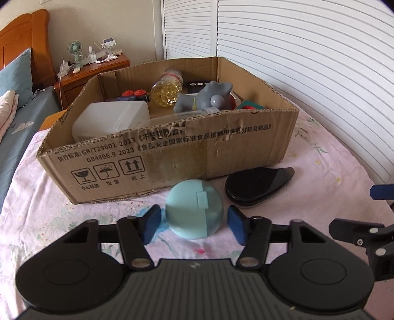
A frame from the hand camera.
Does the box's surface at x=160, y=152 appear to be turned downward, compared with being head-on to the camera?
Yep.
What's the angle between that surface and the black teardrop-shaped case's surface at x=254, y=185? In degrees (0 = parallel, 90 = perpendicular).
88°.
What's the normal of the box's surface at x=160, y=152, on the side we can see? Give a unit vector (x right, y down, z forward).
(0.24, 0.67, -0.70)
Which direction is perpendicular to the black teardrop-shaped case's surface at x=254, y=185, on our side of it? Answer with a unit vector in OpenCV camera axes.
(0.00, -0.70, -0.72)
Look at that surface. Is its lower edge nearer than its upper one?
Yep.
